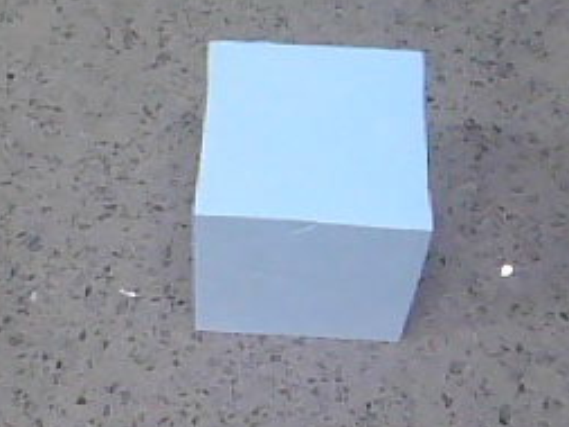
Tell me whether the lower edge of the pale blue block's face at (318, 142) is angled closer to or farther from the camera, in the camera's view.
Closer.
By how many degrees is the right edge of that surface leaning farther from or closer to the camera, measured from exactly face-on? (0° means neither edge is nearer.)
Farther by 6°.
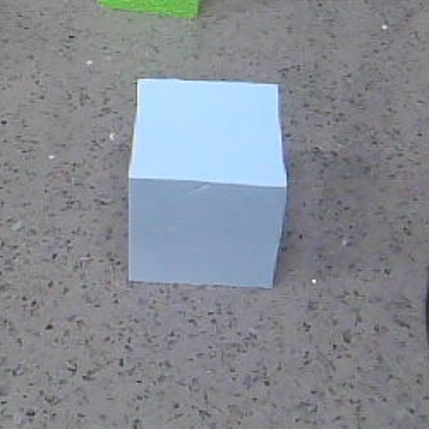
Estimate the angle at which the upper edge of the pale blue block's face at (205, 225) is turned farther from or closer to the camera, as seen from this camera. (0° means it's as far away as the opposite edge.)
Closer by 49°.
